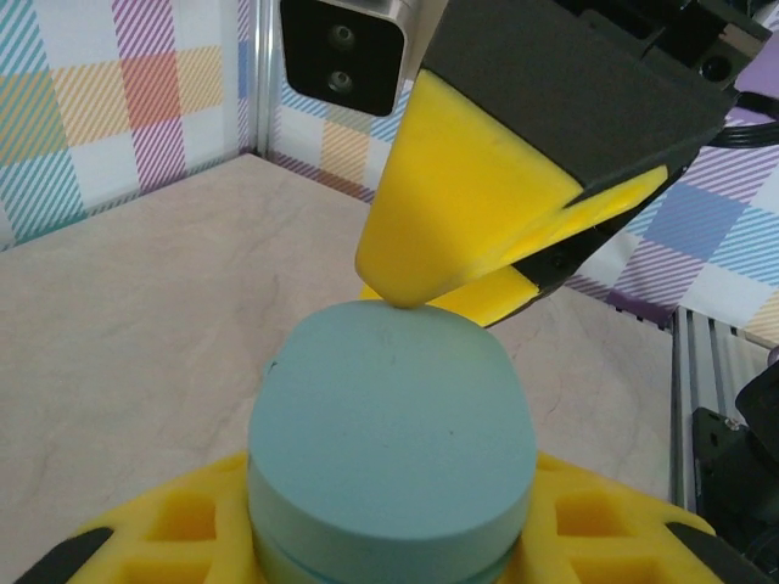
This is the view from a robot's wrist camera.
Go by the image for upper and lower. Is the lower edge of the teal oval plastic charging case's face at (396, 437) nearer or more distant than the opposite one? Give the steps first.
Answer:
Normal (right, down, forward): (0.13, -0.85, -0.52)
Result: nearer
